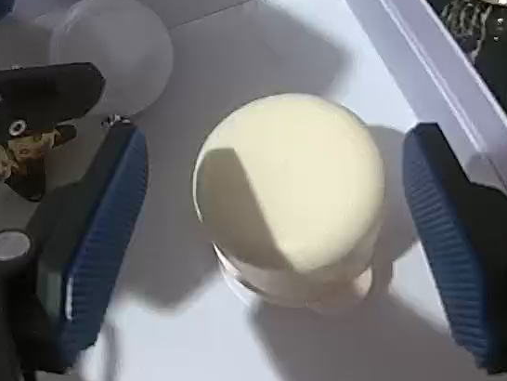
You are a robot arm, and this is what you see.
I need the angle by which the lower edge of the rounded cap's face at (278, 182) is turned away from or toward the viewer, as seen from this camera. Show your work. Normal (right, down, forward): [-0.19, -0.33, -0.92]
Result: Toward by 20°.
